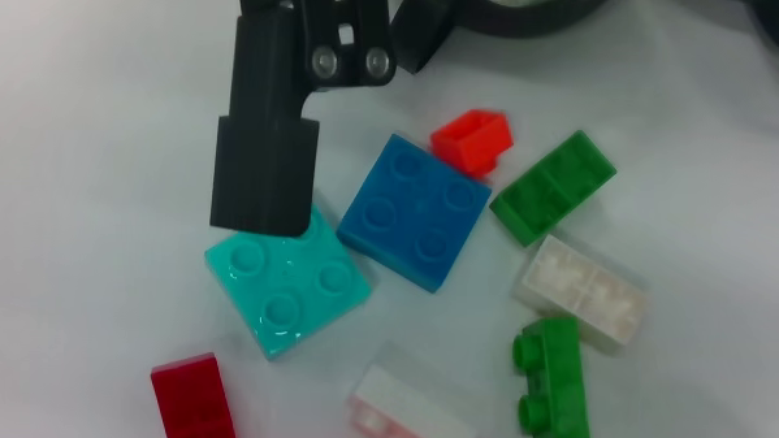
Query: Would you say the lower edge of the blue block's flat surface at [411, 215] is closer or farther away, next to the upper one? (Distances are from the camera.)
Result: closer
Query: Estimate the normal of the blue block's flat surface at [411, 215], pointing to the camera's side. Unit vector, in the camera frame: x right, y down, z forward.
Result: (0.17, -0.29, -0.94)
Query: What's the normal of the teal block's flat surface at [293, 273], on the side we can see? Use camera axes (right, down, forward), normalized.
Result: (0.19, -0.26, -0.95)
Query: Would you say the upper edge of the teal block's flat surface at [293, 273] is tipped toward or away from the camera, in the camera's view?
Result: away
